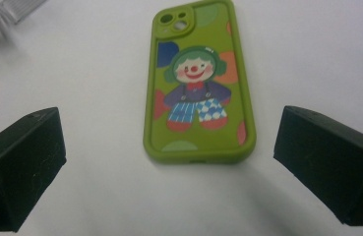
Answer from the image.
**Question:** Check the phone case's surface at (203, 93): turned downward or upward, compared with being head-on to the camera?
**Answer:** up

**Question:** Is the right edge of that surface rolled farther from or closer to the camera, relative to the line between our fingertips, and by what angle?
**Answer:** 17 degrees closer

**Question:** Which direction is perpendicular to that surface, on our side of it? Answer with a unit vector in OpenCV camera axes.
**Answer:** x=-0.18, y=-0.44, z=-0.88

